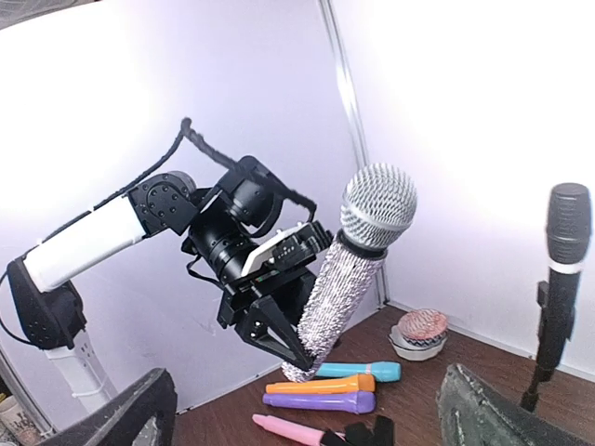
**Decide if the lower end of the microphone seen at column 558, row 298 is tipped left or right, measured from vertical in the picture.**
Left.

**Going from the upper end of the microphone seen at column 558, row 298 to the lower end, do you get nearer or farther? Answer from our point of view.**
Farther.

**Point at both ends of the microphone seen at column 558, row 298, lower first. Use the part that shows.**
column 532, row 411 and column 564, row 183

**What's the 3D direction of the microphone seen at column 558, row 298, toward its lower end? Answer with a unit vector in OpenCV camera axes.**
[0.33, 0.89, 0.33]

